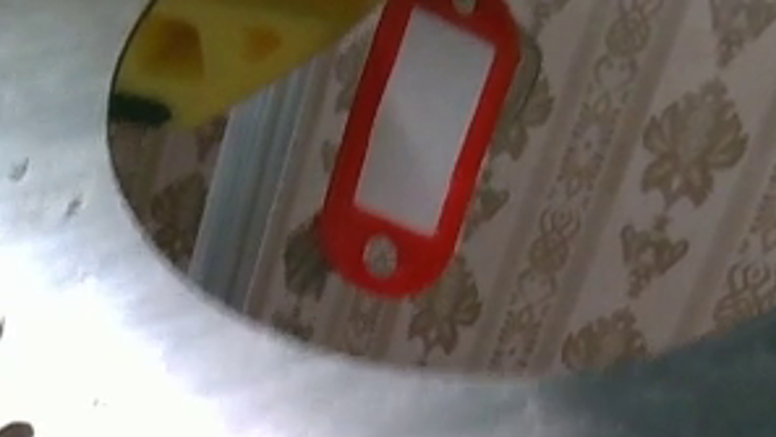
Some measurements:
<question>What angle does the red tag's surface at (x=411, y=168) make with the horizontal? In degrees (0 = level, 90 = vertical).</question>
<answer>89 degrees.</answer>
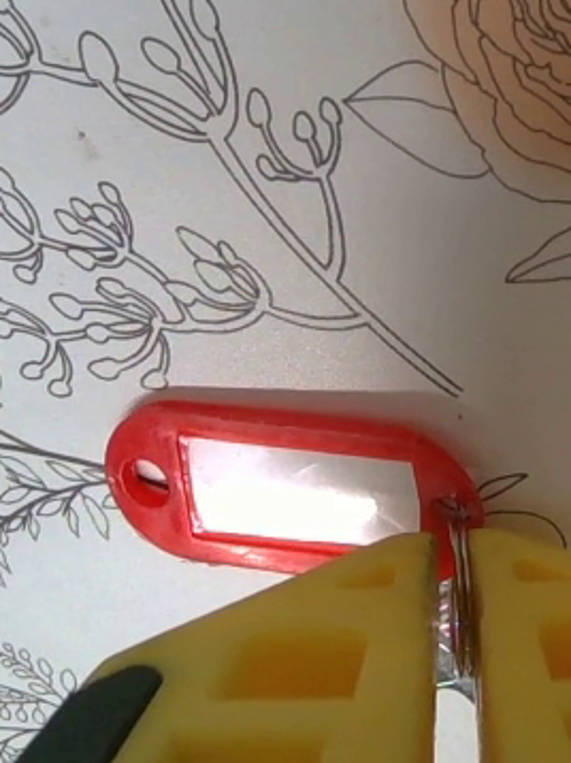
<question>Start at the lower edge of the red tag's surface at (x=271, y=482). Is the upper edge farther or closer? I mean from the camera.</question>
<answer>Closer.</answer>
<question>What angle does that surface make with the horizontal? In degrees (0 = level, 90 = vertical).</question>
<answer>1 degree.</answer>
